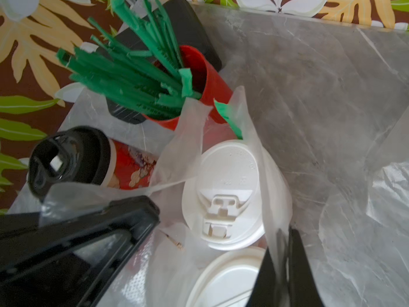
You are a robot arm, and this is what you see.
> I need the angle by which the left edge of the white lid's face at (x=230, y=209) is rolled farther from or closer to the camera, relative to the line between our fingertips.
farther by 10 degrees
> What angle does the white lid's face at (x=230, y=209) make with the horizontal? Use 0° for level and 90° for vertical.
1 degree
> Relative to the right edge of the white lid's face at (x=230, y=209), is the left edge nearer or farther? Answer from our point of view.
farther
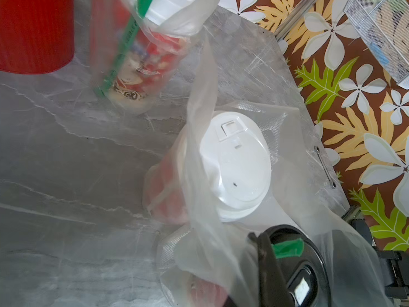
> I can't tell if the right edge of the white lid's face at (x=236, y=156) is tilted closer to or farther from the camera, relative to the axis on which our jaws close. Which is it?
farther
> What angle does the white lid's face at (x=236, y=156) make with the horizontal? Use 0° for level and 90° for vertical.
5 degrees
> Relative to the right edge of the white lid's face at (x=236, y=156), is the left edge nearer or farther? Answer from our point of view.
nearer
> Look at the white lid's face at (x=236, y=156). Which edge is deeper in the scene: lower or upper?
upper
